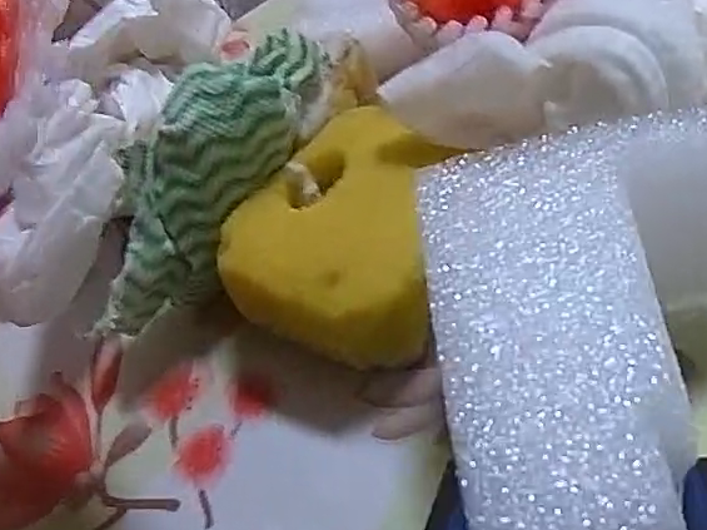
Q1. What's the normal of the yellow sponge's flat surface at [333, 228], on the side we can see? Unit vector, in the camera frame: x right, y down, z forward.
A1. (-0.26, -0.64, -0.72)

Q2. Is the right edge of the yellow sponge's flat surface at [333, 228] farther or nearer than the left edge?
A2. nearer

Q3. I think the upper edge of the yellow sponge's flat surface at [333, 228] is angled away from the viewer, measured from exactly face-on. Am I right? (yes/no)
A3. yes

